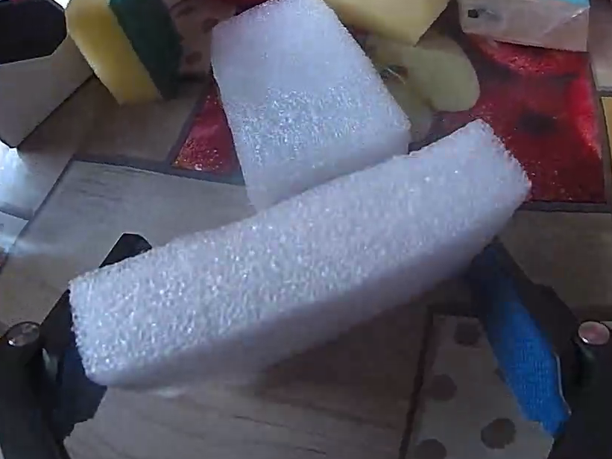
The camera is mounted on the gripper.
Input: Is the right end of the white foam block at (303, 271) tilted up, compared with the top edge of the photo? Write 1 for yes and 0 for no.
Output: 1
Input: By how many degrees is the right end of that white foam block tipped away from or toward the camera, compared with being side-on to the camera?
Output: Away from the camera by 4°
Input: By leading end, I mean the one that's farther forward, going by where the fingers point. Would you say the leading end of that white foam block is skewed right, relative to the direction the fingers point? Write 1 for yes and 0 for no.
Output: 1
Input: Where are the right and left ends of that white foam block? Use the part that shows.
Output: (518, 163) and (78, 354)
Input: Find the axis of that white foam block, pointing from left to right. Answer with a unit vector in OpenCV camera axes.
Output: (0.91, -0.40, 0.10)
